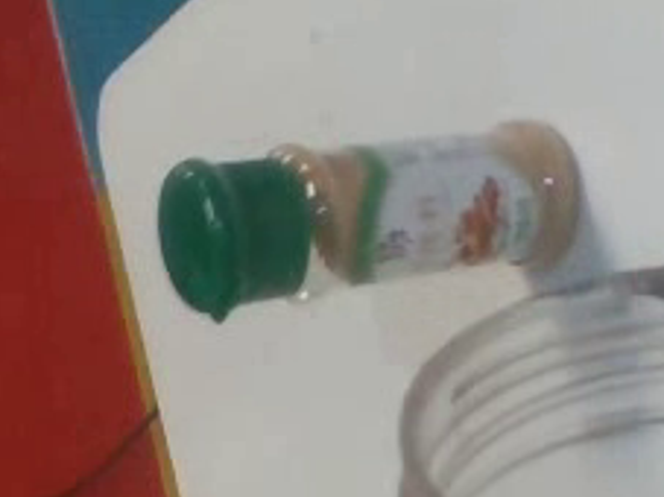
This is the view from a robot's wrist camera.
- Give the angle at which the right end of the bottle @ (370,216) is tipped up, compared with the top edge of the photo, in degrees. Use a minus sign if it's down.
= 8
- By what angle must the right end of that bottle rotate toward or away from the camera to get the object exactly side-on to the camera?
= turn it toward the camera by 29°
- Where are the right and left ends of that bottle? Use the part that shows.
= (579,187) and (161,243)
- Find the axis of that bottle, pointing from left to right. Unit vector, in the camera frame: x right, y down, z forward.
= x=0.88, y=-0.13, z=0.46
